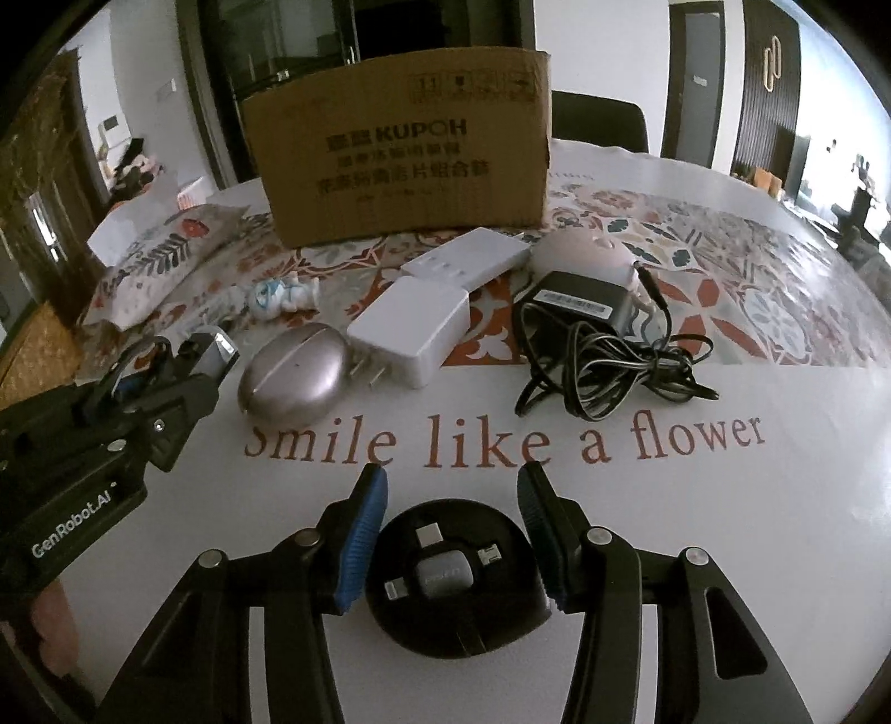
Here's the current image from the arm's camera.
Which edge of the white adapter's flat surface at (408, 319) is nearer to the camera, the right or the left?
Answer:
right
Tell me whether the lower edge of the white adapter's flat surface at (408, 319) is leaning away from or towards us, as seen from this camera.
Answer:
towards
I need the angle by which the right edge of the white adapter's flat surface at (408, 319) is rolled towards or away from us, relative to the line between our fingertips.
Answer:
towards by 5 deg
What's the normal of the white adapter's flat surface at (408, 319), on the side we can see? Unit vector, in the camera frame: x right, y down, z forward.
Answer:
x=-0.09, y=-0.66, z=-0.74
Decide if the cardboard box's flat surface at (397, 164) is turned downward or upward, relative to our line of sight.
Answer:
down
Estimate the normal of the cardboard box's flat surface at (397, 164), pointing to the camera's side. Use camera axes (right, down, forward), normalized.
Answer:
x=-0.01, y=0.75, z=-0.67
